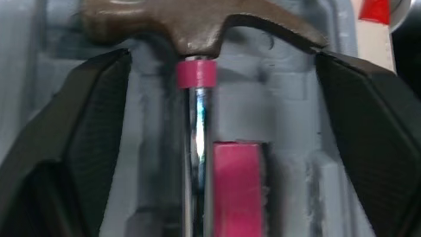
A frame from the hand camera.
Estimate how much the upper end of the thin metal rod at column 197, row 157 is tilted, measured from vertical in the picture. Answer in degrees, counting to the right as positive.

-1

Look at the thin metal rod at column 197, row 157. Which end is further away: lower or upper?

the lower end

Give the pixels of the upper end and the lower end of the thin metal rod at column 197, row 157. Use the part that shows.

column 196, row 87 and column 199, row 236

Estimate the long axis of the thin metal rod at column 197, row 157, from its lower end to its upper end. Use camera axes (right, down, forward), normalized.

x=-0.02, y=-1.00, z=-0.08

